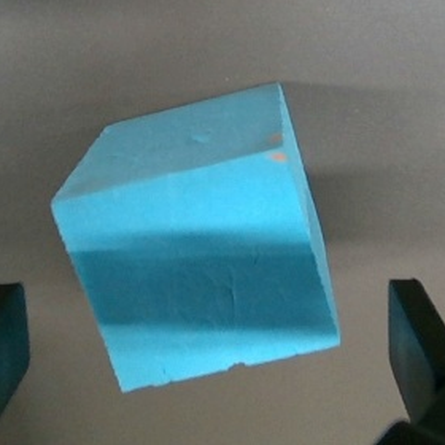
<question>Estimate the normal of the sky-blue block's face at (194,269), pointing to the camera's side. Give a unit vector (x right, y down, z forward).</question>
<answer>[-0.09, 0.45, -0.89]</answer>
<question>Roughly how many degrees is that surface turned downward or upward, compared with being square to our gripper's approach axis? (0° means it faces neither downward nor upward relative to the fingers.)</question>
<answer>6° downward</answer>
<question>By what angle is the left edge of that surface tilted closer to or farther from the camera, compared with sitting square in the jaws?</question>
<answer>3° farther from the camera</answer>
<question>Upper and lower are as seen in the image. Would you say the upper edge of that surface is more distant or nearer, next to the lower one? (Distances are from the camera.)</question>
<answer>nearer</answer>
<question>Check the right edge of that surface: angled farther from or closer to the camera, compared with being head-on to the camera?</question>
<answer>closer to the camera</answer>
